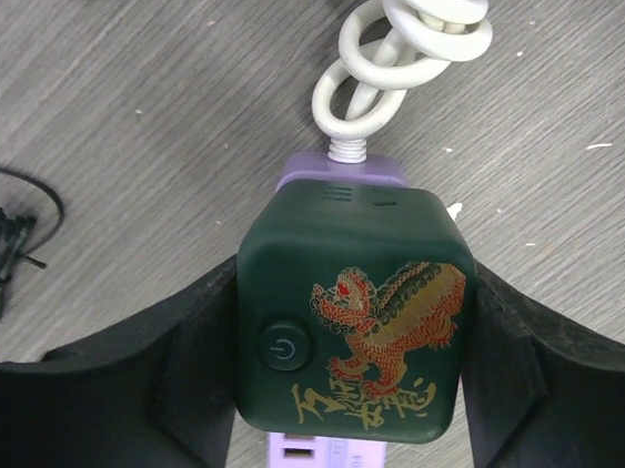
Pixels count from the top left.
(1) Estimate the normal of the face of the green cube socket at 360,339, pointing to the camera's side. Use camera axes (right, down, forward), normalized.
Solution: [-0.12, 0.26, -0.96]
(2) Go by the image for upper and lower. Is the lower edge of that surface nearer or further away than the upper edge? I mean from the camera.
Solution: further away
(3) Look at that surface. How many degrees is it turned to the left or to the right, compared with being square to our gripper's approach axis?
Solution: left by 2°
